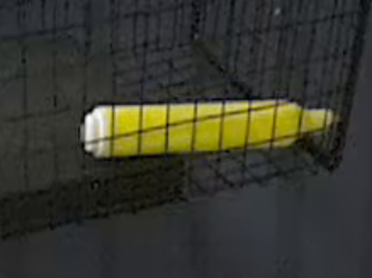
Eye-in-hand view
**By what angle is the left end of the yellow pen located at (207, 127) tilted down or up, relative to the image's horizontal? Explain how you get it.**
Ends: left (82, 133); right (336, 121)
Result: 3° down

